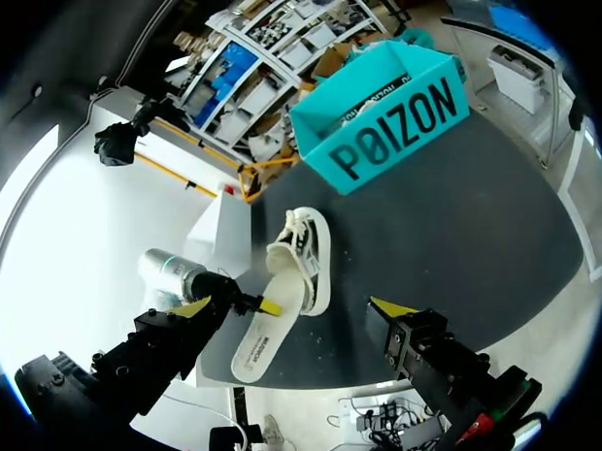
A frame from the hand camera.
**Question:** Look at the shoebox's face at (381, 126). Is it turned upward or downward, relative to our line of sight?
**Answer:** down

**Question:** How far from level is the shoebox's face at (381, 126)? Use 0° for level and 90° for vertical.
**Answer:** 89 degrees

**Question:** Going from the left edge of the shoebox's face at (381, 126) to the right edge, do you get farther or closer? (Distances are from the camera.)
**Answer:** farther

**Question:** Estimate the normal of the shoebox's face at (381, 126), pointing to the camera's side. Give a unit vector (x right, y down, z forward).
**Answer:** x=0.09, y=0.79, z=-0.61

